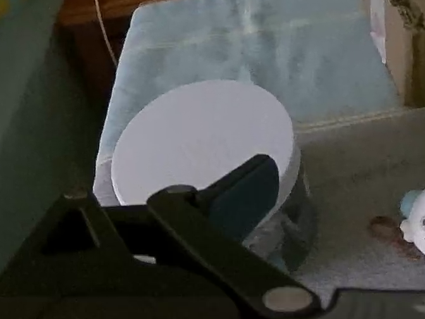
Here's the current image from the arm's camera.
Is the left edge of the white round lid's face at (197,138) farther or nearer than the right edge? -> farther
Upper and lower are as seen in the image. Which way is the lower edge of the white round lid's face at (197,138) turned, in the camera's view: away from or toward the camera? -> toward the camera
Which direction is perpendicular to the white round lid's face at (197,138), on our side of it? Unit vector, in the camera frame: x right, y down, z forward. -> [-0.27, -0.62, -0.74]
